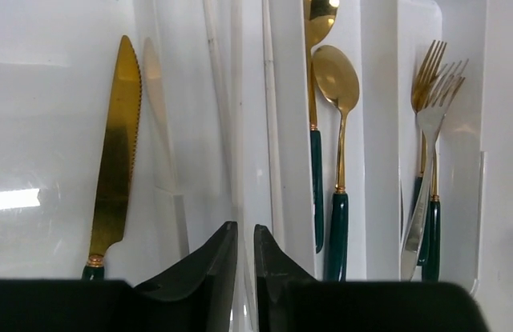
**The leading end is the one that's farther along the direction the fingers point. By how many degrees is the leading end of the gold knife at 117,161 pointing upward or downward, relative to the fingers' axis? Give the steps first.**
Ends: upper 136,39; lower 99,280
Axis, lower to upper (right, down, forward): x=0.17, y=-0.98, z=0.05
Fingers: x=0.01, y=-0.71, z=0.70
Result: 42 degrees up.

